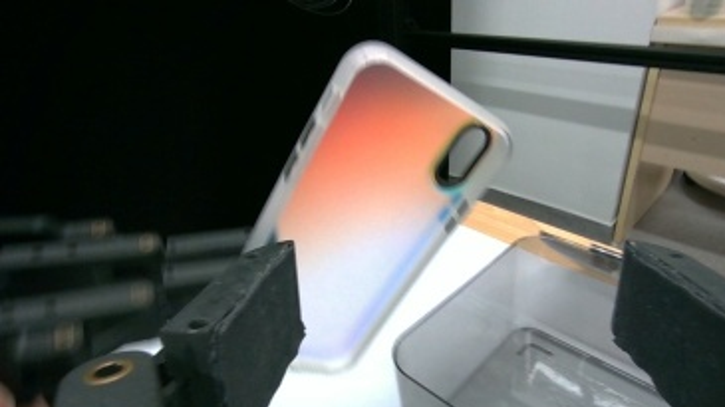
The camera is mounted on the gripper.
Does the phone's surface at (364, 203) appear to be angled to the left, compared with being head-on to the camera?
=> No.
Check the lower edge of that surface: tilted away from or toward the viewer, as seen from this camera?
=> Away from the viewer.
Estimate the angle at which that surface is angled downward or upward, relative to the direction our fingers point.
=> Downward by 15 degrees.
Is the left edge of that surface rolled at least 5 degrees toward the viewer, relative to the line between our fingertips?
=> Yes.
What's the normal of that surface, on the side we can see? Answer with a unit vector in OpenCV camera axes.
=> [0.18, 0.45, -0.87]
